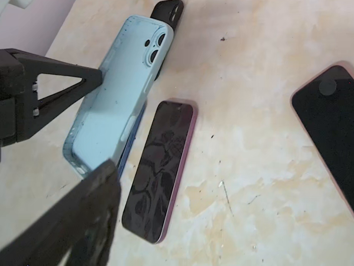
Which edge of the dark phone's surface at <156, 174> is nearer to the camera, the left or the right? right
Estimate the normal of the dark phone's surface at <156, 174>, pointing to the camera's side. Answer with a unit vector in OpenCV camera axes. (-0.65, -0.20, -0.73)
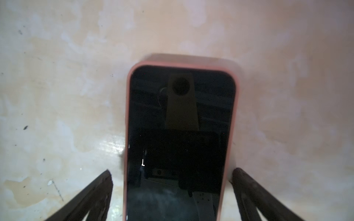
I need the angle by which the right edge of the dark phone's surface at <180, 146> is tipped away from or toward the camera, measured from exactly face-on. 4° toward
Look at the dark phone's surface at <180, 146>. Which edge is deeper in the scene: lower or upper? lower
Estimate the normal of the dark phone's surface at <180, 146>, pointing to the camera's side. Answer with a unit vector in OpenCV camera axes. (-0.09, 0.19, -0.98)
